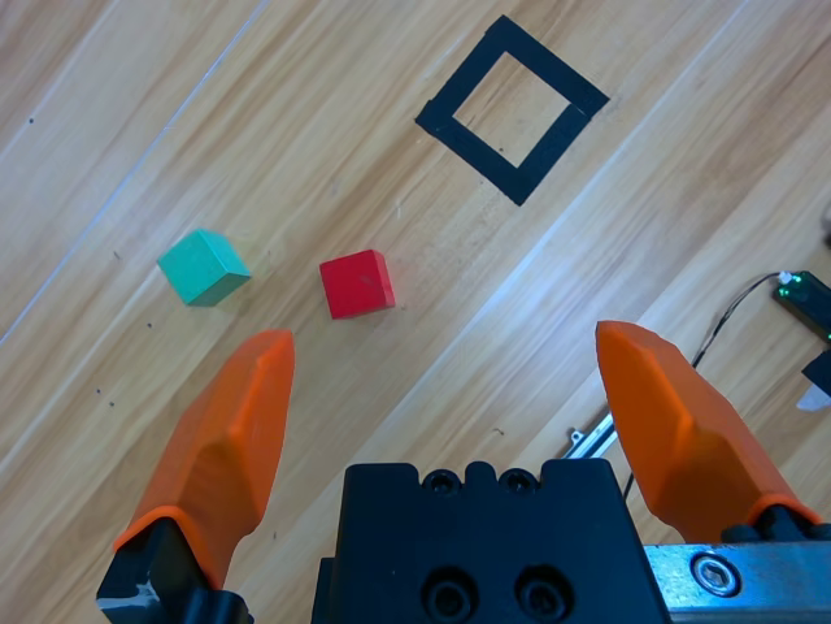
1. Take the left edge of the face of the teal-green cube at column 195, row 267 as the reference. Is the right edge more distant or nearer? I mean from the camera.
Nearer.
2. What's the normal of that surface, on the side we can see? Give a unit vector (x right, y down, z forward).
x=-0.10, y=-0.02, z=-0.99
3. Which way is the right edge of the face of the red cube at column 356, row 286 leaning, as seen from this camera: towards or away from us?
Towards.
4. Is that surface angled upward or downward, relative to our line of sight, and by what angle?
Up by 3 deg.
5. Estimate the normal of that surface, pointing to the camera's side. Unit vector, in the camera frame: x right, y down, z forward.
x=-0.11, y=0.00, z=-0.99
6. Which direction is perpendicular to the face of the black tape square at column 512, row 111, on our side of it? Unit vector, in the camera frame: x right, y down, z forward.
x=-0.10, y=-0.01, z=-0.99
